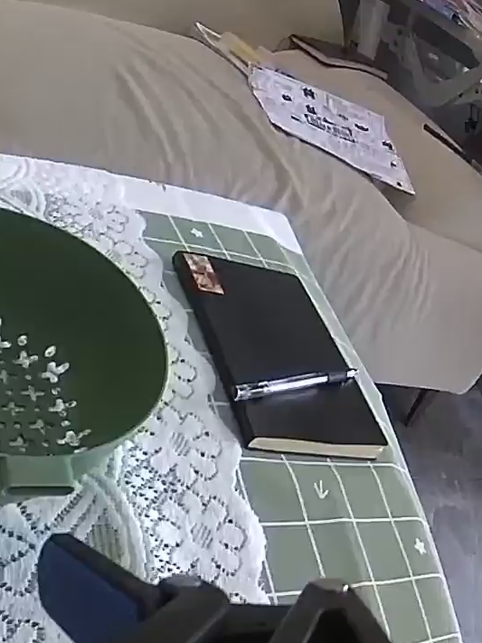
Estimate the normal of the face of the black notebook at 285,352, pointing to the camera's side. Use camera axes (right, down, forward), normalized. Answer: x=0.44, y=-0.73, z=-0.52
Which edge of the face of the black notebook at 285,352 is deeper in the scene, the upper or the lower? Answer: upper
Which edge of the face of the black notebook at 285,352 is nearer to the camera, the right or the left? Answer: left
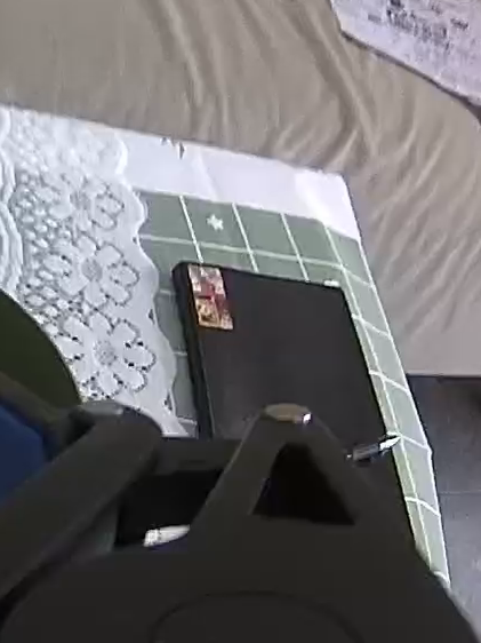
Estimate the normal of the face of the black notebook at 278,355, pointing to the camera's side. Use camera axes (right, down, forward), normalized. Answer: x=0.45, y=-0.64, z=-0.63
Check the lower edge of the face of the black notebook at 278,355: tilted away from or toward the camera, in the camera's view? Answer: toward
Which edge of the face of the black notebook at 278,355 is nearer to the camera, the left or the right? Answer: left
